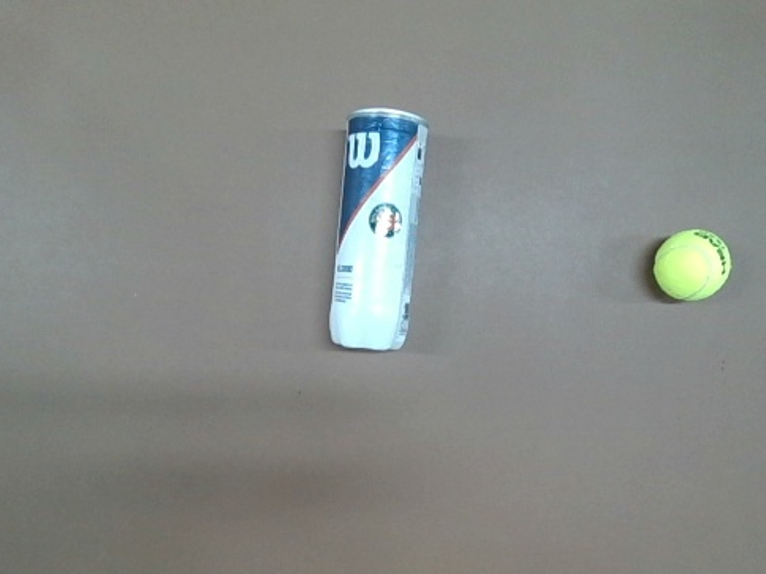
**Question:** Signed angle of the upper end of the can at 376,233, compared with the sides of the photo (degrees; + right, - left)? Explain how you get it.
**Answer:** Ends: upper 387,108; lower 365,349
Result: 5

